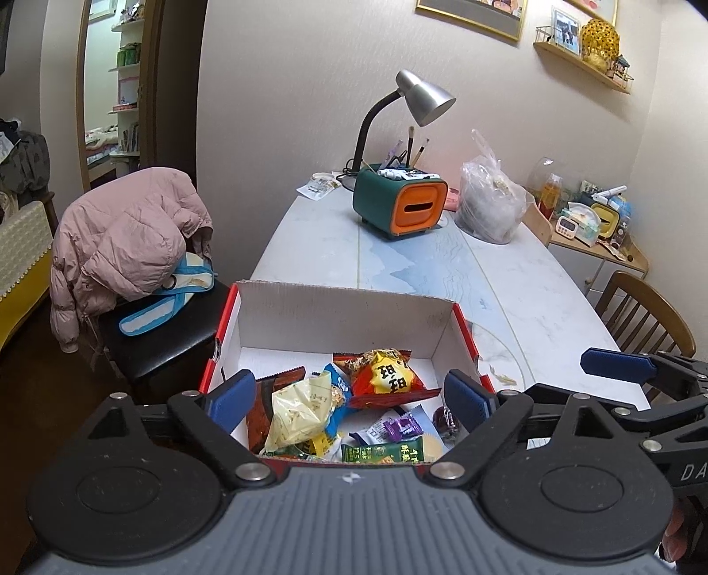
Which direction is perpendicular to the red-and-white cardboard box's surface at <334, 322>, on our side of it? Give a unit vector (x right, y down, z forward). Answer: x=0.08, y=0.53, z=-0.84
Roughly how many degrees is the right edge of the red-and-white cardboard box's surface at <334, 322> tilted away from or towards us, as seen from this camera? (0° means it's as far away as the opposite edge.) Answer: Away from us by 2 deg.
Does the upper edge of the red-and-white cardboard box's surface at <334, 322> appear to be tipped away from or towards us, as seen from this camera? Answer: Towards us.
